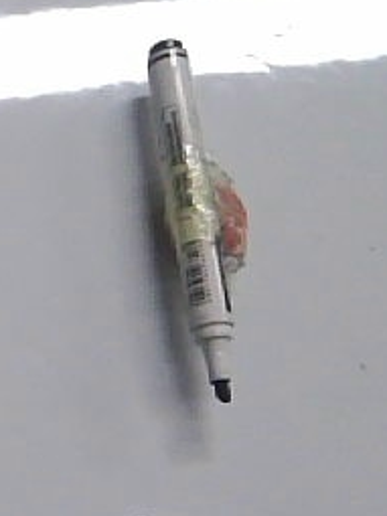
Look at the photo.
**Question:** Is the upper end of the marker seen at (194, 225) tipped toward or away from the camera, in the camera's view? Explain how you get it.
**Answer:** Ends: upper (160, 41); lower (227, 401)
Axis, lower to upper (right, down, forward): [-0.18, -0.91, 0.37]
Result: Away from the camera.

